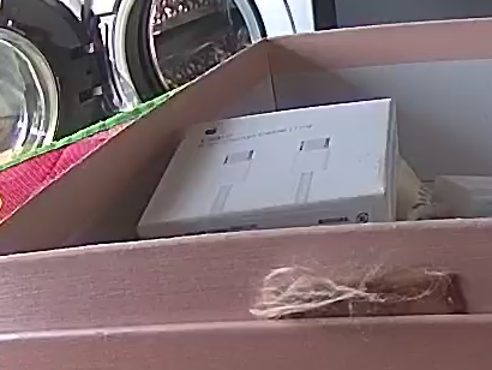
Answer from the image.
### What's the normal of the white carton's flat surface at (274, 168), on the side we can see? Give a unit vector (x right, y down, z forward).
x=-0.22, y=-0.87, z=-0.43

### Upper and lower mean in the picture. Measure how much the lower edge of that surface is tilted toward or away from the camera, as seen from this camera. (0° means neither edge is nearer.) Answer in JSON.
{"direction": "toward", "degrees": 64}

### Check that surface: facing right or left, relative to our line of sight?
Left

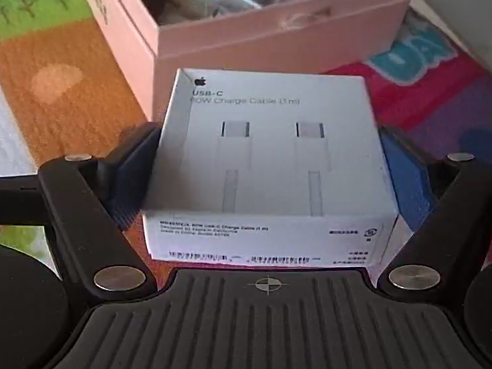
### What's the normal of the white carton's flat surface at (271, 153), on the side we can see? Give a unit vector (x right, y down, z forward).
x=-0.01, y=-0.61, z=-0.79

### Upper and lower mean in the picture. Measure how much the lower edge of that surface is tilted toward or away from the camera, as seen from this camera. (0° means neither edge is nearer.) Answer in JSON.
{"direction": "toward", "degrees": 41}

